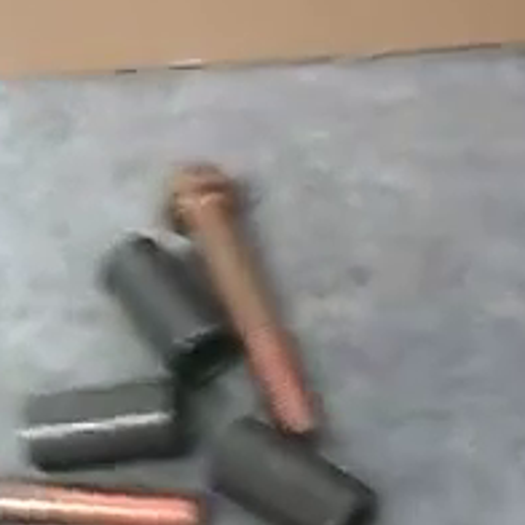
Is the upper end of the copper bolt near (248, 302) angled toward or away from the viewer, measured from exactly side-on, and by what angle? 32 degrees away.
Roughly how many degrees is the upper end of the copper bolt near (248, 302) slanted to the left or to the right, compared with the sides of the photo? 24 degrees left.
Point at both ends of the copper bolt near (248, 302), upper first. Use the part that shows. (188, 165) and (306, 433)
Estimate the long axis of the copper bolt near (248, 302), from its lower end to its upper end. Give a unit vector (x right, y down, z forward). (-0.34, -0.77, 0.55)
